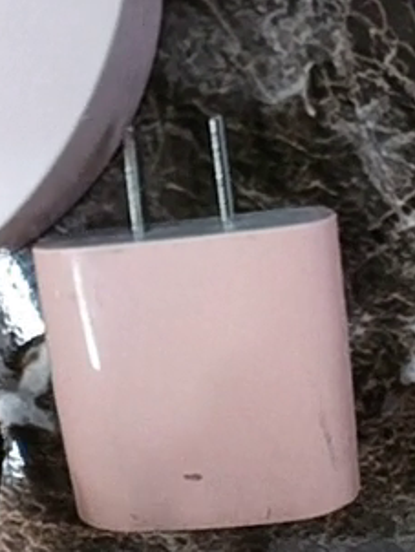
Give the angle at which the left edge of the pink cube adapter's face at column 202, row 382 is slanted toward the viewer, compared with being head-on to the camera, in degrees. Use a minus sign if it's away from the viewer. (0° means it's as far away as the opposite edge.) -2
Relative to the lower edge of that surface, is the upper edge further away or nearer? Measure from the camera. Nearer.
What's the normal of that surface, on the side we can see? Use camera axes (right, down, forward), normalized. x=-0.03, y=0.19, z=-0.98
